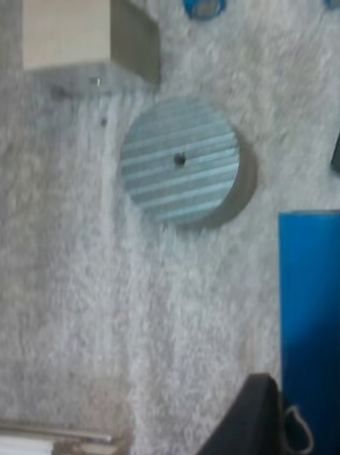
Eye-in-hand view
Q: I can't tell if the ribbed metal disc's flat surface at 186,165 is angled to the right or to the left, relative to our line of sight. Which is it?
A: Left
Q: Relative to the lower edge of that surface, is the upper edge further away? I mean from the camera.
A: Yes
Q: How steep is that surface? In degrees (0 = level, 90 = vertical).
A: 2 degrees
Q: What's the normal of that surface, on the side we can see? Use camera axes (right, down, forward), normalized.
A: (-0.38, -0.08, -0.92)
